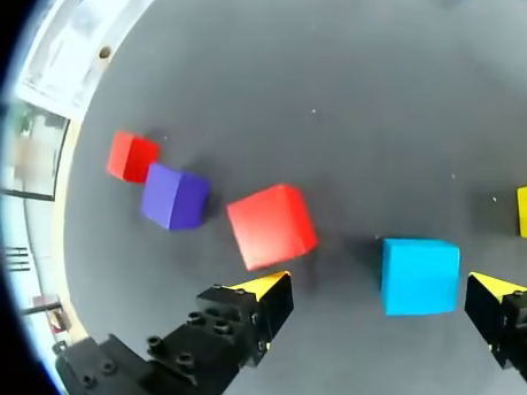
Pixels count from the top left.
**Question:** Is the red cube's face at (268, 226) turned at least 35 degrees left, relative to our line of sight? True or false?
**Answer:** false

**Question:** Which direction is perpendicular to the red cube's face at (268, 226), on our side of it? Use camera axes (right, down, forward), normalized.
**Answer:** x=-0.36, y=-0.07, z=-0.93

